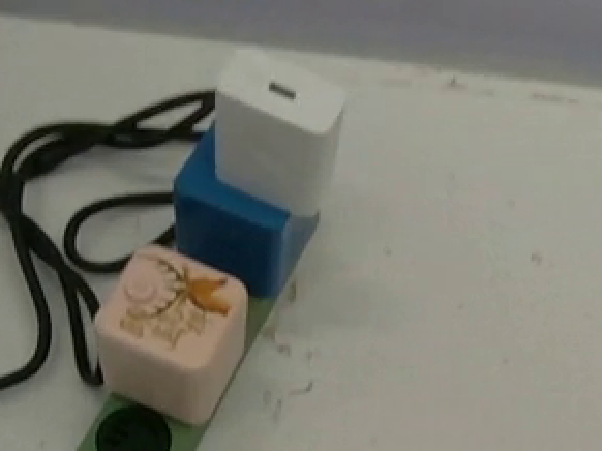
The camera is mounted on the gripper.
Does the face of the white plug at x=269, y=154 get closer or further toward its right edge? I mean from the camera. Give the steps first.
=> Normal (right, down, forward): [-0.36, 0.69, -0.63]
Result: closer
